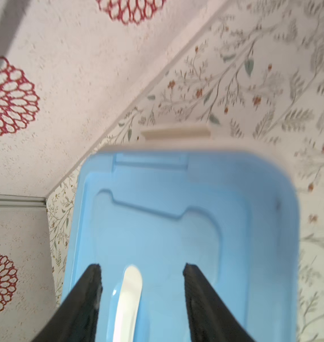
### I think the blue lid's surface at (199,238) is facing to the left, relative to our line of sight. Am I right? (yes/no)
yes

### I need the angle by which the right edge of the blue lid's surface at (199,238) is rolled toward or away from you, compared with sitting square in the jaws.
toward by 39 degrees

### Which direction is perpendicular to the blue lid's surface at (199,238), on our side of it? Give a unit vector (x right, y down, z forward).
[-0.55, -0.15, -0.82]

